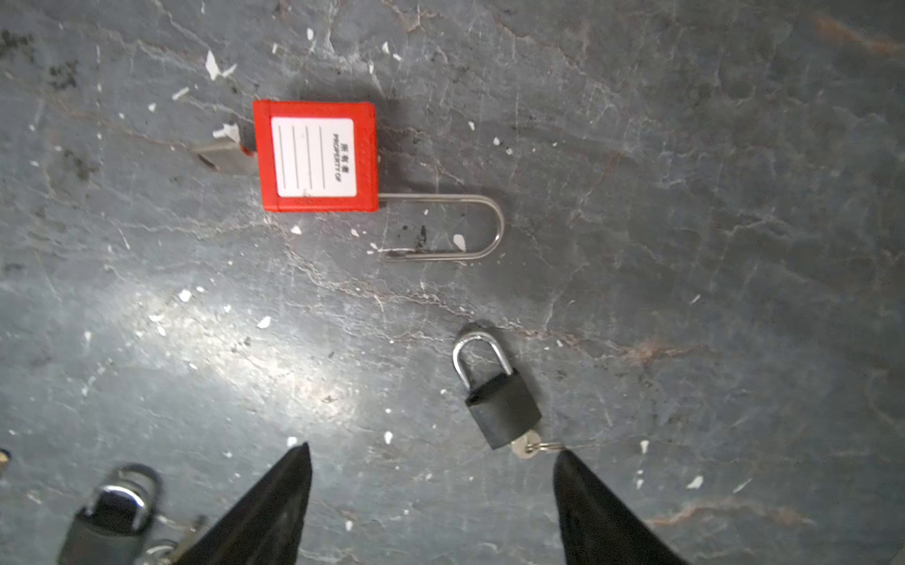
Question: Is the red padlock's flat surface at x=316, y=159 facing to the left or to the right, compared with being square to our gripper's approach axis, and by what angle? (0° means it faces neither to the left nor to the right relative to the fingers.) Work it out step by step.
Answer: Normal (right, down, forward): x=0.16, y=0.19, z=-0.97
Fingers: x=-0.06, y=-0.45, z=0.89
Result: 5 deg right

